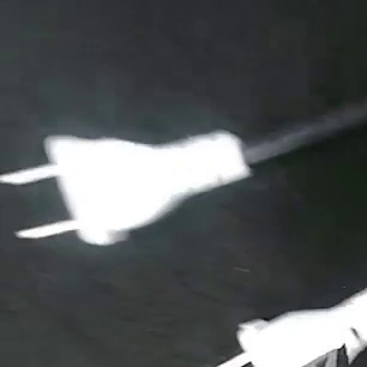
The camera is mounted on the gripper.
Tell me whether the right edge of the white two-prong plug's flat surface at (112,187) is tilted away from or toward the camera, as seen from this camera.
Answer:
Toward the camera
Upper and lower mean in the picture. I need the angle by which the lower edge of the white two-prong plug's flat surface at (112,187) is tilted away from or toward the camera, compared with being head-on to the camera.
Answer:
2 deg away from the camera
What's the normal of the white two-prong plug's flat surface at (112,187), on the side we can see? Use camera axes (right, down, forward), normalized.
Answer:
x=-0.42, y=0.02, z=-0.91
